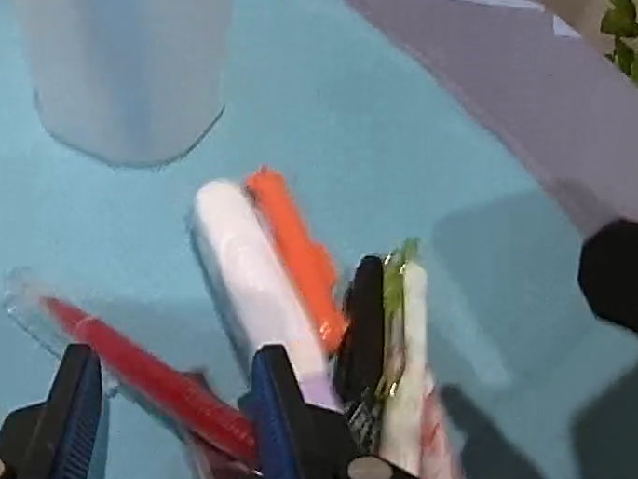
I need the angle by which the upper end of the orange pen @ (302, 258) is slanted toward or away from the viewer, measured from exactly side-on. 33° away
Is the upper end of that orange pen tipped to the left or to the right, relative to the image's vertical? left
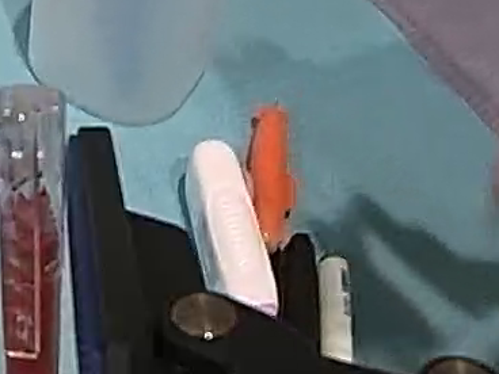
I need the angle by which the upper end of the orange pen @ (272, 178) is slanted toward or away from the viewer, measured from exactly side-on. 39° away
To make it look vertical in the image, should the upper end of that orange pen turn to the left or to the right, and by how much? turn it 4° right
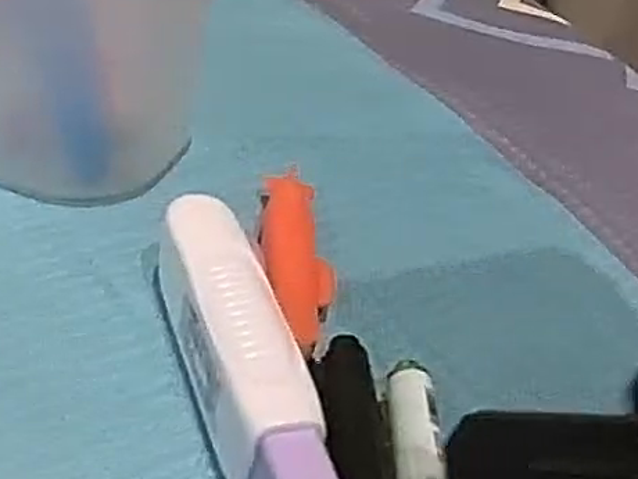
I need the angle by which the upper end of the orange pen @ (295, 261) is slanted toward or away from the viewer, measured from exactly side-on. 48° away
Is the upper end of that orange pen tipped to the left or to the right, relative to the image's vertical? left
